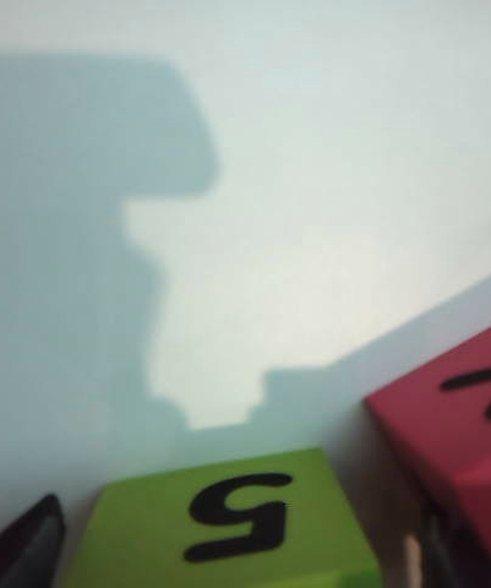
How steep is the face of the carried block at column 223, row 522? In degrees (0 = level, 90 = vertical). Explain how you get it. Normal (right, down, forward): [-0.10, -0.99, -0.07]
Up: [0.04, 0.08, -1.00]
Result: 89°
